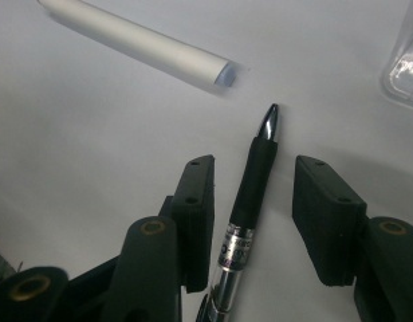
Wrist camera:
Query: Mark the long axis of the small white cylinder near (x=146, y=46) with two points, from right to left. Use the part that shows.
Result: (x=233, y=80) and (x=39, y=3)
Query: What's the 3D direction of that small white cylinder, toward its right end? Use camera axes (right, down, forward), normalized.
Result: (0.78, 0.44, -0.45)
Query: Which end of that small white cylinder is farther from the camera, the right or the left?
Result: left
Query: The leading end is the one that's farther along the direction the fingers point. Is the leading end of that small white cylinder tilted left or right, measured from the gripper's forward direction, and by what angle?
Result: left by 57°
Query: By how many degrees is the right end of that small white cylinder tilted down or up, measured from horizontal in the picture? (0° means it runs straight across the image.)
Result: down by 22°
